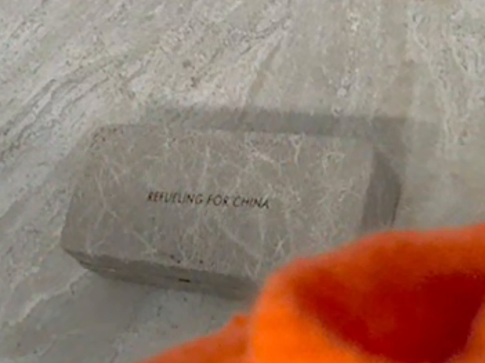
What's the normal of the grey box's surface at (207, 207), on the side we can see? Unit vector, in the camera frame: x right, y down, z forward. (-0.49, -0.39, -0.78)
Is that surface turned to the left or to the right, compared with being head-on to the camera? Left.
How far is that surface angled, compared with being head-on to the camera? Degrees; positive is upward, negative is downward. 26
